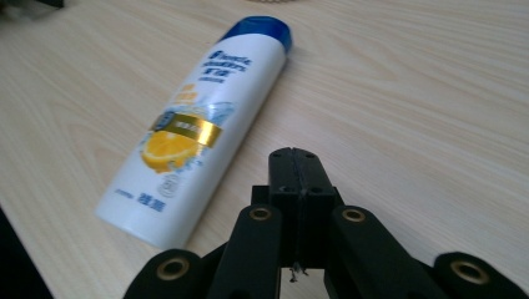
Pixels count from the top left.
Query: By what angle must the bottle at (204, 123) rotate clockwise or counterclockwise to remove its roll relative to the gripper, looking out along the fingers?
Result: turn it counterclockwise by 31°
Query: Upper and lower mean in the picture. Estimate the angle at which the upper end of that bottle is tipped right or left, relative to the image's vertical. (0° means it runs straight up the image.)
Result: right by 32°
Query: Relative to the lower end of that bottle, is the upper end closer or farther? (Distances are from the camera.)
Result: farther
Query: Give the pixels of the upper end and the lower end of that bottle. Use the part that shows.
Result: (272, 14) and (136, 236)
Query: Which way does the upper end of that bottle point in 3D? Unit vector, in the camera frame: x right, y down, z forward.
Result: (0.40, -0.83, 0.38)
